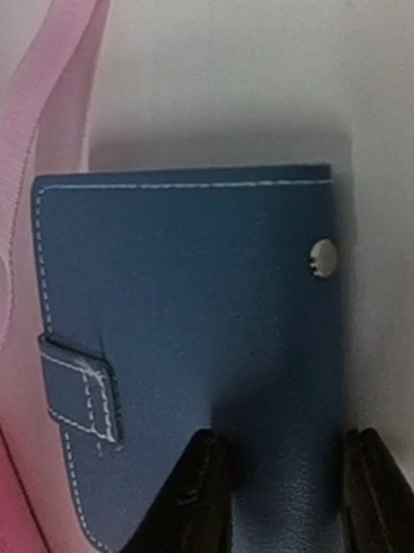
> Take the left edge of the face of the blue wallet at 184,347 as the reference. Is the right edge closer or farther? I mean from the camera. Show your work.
Normal (right, down, forward): [-0.61, 0.16, -0.77]
Result: closer
